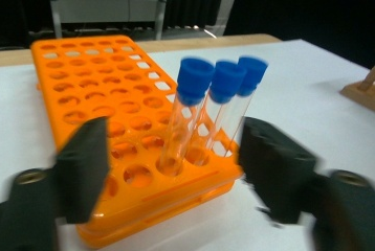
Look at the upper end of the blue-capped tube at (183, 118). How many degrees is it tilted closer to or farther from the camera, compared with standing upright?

closer to the camera by 2°

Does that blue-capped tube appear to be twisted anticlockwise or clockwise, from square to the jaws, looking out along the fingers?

clockwise

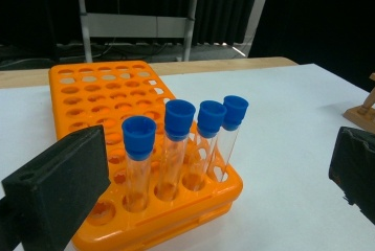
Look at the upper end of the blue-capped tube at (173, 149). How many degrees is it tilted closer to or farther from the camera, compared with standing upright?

0°

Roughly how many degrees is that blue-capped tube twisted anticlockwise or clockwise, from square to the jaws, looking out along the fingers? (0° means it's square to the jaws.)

clockwise by 11°

